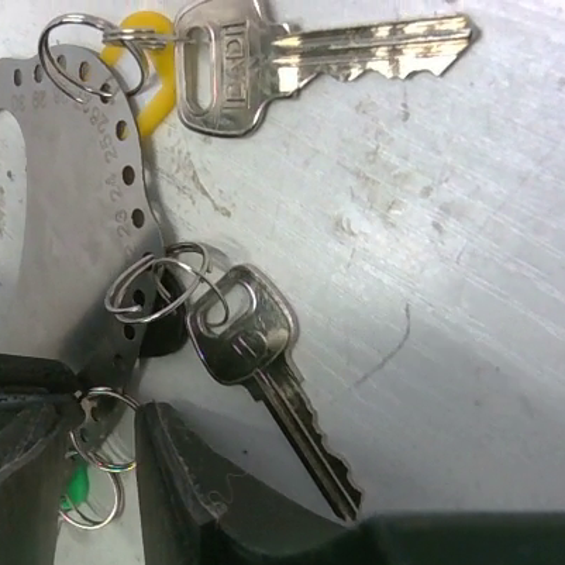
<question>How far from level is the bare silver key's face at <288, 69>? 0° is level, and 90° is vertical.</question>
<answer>2 deg</answer>
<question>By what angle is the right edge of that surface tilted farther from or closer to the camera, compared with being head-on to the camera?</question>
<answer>closer by 33 deg</answer>
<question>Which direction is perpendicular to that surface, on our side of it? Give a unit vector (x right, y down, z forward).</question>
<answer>[-0.54, 0.13, -0.83]</answer>
